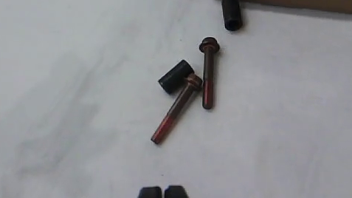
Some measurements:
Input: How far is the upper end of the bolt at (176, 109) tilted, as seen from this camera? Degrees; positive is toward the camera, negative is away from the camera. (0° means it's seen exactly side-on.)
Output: -8
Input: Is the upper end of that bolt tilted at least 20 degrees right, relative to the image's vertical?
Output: yes
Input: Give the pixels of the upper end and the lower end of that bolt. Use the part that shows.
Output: (197, 76) and (155, 143)
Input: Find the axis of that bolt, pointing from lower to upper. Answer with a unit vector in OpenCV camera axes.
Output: x=0.53, y=-0.83, z=0.16
